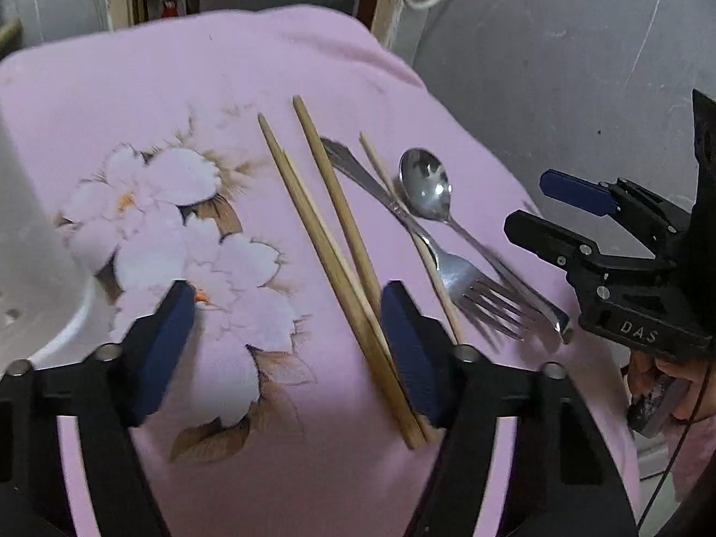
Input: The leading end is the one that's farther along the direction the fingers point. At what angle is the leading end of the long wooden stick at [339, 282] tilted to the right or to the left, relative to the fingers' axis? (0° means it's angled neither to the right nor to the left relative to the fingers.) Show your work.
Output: Ends: upper [257, 115]; lower [416, 447]
Axis, lower to upper (right, down, forward): x=-0.43, y=-0.82, z=0.37
Fingers: x=-0.21, y=-0.45, z=0.86
Result: 22° left
